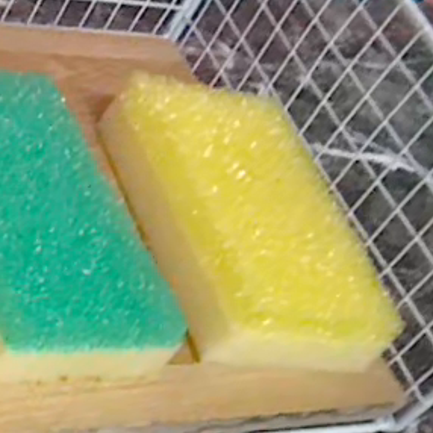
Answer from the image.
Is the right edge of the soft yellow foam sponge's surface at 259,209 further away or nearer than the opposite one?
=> Further away
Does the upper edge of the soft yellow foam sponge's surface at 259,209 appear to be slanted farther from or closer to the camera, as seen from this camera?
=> Farther from the camera
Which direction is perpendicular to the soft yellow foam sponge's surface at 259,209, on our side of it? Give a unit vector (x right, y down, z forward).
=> x=0.51, y=-0.72, z=-0.47
